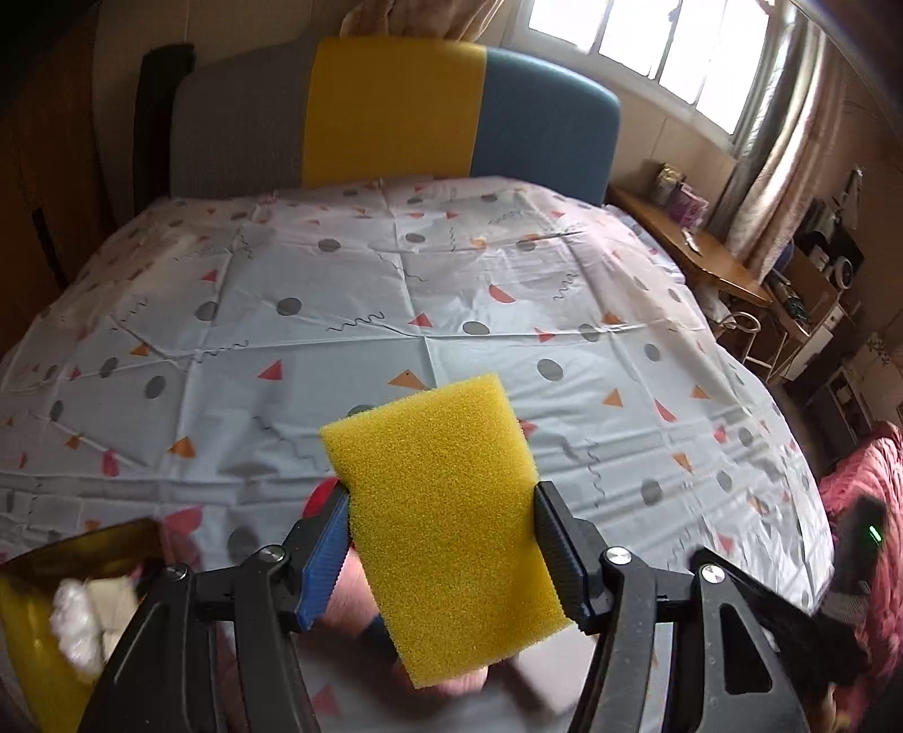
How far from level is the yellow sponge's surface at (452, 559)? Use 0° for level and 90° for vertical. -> 19°.
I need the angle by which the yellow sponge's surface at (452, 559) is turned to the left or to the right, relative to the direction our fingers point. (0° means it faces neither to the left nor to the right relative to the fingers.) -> 3° right.
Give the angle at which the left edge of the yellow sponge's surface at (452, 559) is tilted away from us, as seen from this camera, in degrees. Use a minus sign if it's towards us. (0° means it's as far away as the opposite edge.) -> -5
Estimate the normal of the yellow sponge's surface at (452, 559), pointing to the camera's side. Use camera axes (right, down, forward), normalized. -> [0.08, -0.38, -0.92]
